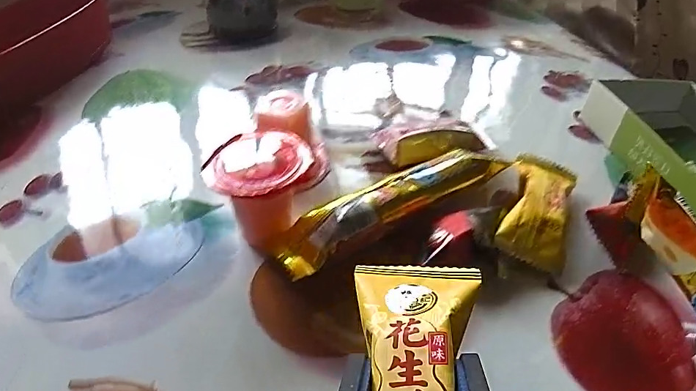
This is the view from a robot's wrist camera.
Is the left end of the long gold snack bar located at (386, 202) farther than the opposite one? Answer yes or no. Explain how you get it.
Ends: left (271, 258); right (502, 148)
Axis, right to left (right, down, forward): [-0.84, 0.38, -0.38]
Result: no

